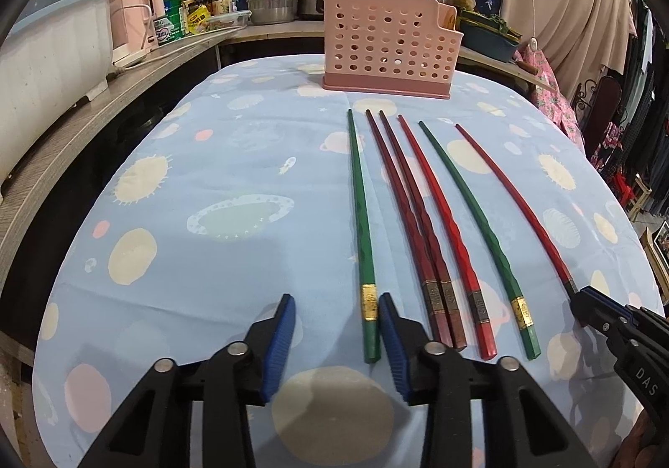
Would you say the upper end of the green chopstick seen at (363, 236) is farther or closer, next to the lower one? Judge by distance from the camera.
Farther
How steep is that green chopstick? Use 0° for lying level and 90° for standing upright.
0 deg
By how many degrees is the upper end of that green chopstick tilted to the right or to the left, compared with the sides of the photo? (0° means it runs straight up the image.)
To the left by 5 deg
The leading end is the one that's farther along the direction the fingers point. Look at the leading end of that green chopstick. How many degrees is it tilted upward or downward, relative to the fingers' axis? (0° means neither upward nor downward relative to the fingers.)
Upward by 37 deg
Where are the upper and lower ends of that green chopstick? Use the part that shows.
(349, 109) and (372, 363)
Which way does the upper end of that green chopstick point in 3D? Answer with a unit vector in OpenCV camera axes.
[-0.01, -0.80, 0.60]
